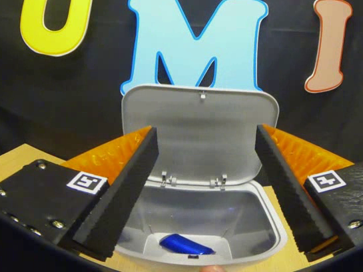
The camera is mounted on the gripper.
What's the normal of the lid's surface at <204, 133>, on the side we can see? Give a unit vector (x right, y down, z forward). x=-0.04, y=0.67, z=-0.74
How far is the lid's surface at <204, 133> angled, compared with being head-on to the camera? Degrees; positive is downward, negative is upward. 41
